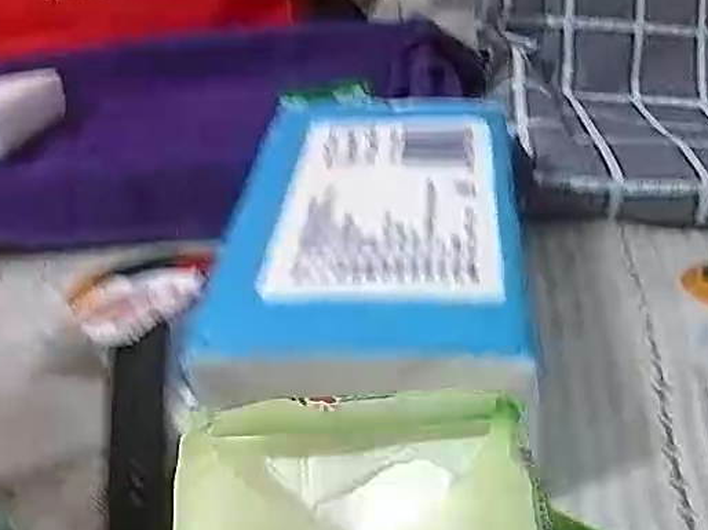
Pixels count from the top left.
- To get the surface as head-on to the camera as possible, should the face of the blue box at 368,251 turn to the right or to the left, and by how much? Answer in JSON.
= {"turn": "right", "degrees": 8}
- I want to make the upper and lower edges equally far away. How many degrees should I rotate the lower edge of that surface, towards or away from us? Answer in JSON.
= {"turn": "away", "degrees": 58}
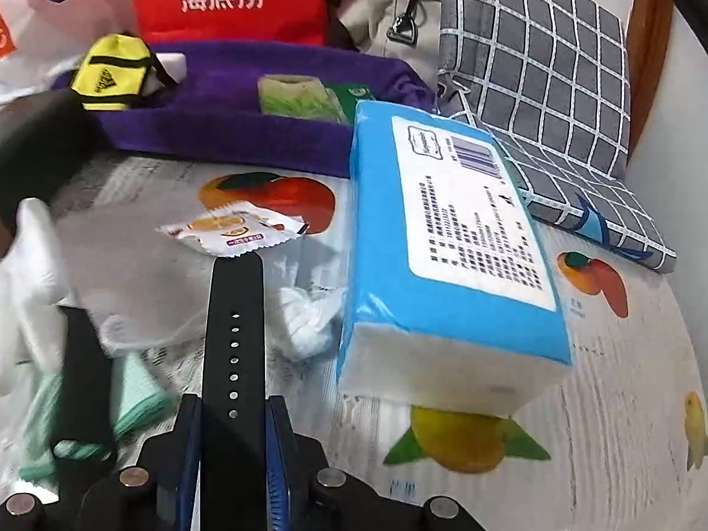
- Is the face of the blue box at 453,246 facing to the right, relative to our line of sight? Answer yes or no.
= Yes
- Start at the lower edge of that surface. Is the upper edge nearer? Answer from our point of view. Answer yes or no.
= No
